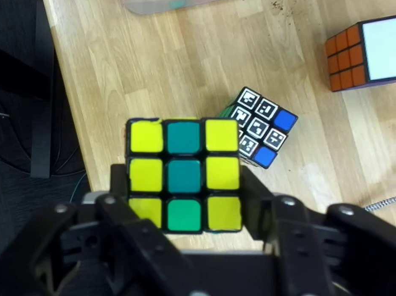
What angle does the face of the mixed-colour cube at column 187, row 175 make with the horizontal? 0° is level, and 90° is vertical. 9 degrees
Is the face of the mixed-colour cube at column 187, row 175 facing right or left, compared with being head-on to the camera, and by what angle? 9 degrees right
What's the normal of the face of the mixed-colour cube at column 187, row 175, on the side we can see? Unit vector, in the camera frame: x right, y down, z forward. [0.19, -0.11, -0.98]
